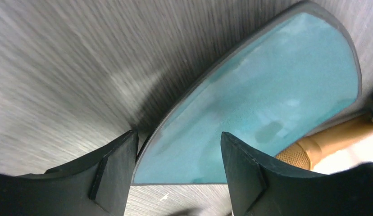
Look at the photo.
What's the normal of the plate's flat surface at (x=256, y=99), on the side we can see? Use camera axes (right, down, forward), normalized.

x=0.34, y=0.66, z=-0.67

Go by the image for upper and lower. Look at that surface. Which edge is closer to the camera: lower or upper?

the upper edge

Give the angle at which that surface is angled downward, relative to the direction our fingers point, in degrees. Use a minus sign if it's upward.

-6

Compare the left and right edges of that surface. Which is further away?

the right edge

